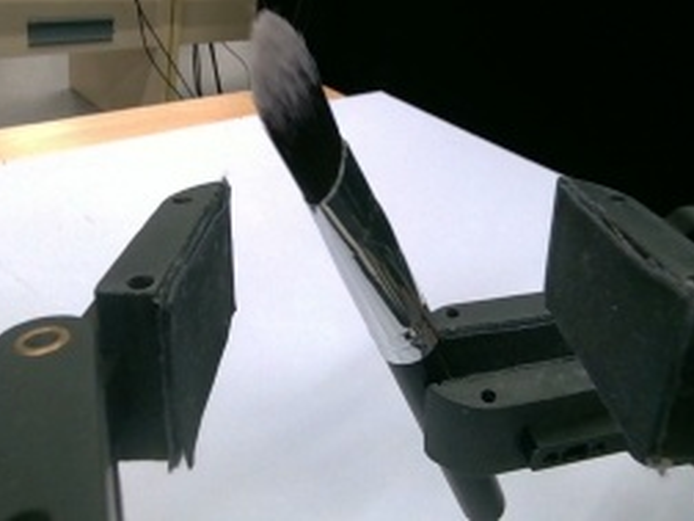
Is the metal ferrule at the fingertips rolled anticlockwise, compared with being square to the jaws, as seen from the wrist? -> Yes
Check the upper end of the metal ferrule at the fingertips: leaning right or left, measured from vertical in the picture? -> Left
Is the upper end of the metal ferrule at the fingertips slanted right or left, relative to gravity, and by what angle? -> Left by 27 degrees
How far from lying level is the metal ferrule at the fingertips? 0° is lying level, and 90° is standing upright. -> 59 degrees
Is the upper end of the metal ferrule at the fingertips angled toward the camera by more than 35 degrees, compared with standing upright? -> No
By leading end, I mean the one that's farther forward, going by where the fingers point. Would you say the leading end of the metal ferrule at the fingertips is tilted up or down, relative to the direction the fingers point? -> Down
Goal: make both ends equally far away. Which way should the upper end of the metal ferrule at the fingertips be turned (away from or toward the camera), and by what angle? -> Turn it away from the camera by 46 degrees
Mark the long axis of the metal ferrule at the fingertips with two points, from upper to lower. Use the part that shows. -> (324, 154) and (418, 360)
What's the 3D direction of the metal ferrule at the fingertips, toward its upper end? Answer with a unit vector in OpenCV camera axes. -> (-0.32, -0.65, -0.69)
